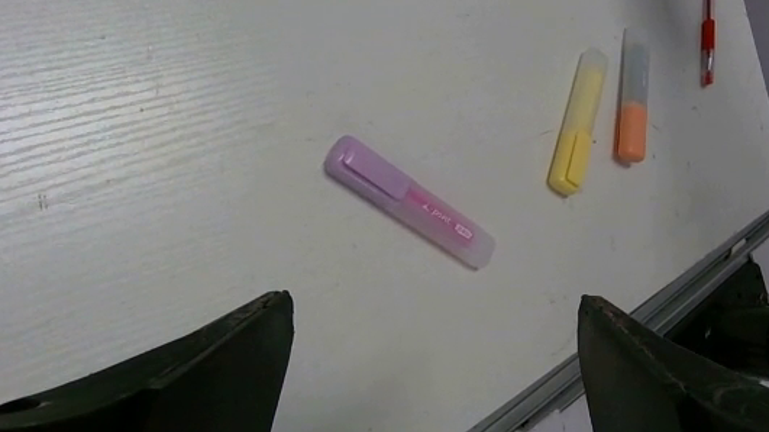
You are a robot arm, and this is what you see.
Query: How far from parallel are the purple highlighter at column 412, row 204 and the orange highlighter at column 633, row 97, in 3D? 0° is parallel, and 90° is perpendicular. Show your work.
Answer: Ends: right column 491, row 257; left column 330, row 149
Axis, left to right (right, down, forward): [0.78, 0.50, 0.39]
Other ends: upper column 639, row 29; lower column 628, row 163
Other axis, lower to upper: [0.20, -0.94, 0.29]
Result: 78°
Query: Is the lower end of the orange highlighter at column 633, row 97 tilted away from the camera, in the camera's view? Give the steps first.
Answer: Ends: lower column 628, row 163; upper column 639, row 29
Axis, upper to lower (right, down, forward): [-0.20, 0.94, -0.29]
Result: No
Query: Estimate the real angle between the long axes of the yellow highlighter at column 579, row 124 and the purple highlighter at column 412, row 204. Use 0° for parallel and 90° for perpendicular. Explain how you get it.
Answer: Ends: lower column 562, row 195; upper column 596, row 48
Axis, upper to lower (right, down, forward): [-0.31, 0.89, -0.33]
Other ends: right column 491, row 257; left column 330, row 149
Other axis, left to right: [0.78, 0.50, 0.39]
Result: 86°
